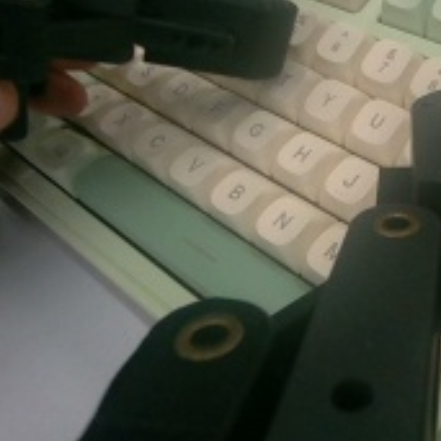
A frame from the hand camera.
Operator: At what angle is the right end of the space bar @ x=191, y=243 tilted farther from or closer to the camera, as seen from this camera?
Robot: closer by 43 deg
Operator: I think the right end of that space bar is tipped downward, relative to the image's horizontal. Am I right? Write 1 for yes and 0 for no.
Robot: 1
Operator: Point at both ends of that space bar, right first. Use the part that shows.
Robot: x=295, y=306 and x=78, y=174
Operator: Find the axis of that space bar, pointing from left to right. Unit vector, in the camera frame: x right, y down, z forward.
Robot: [0.66, 0.40, -0.64]
